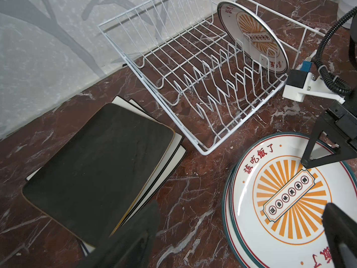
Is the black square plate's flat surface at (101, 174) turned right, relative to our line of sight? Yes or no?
No
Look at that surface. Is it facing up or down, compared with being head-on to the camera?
Up
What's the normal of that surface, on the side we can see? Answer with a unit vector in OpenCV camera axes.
[-0.32, -0.47, -0.82]
